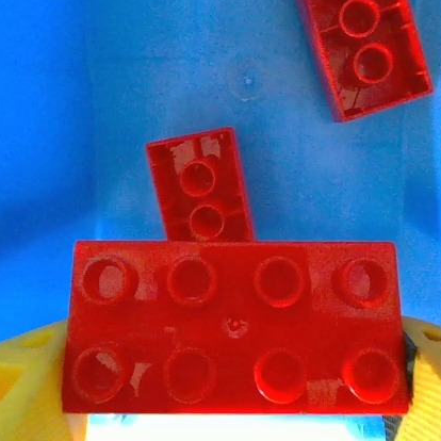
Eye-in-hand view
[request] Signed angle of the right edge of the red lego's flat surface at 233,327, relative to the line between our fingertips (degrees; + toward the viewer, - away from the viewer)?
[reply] -1
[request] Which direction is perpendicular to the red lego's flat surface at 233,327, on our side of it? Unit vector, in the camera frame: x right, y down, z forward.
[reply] [-0.01, -0.13, -0.99]
